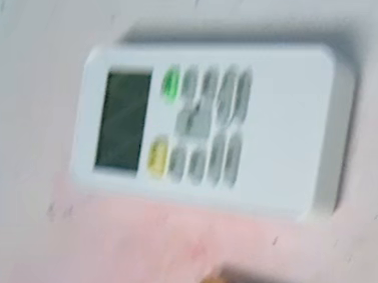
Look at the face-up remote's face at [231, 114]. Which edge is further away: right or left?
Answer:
The left edge.
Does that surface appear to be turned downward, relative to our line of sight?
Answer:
No.
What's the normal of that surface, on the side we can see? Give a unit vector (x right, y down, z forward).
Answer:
x=-0.75, y=-0.22, z=-0.63
